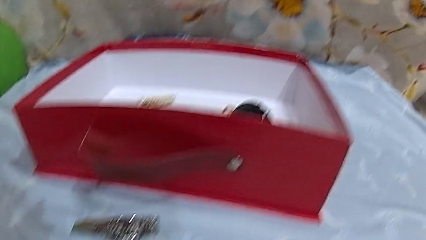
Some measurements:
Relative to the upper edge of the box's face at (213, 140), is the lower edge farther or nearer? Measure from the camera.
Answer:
farther
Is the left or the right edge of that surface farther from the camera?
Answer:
left
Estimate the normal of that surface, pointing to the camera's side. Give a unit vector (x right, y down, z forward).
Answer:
(-0.12, 0.47, -0.87)
